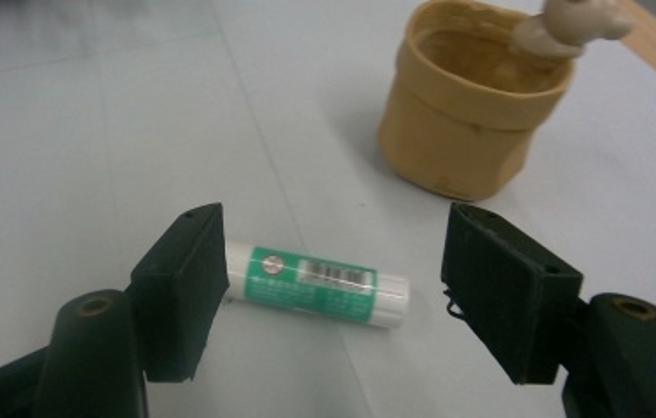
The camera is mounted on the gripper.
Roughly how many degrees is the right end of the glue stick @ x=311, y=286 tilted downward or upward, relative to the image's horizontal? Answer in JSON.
{"direction": "down", "degrees": 12}
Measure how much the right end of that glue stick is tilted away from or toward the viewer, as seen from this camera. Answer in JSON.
{"direction": "toward", "degrees": 1}
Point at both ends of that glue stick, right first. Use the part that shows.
x=406, y=305 and x=220, y=267
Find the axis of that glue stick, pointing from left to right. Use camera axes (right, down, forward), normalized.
x=0.98, y=0.19, z=-0.01
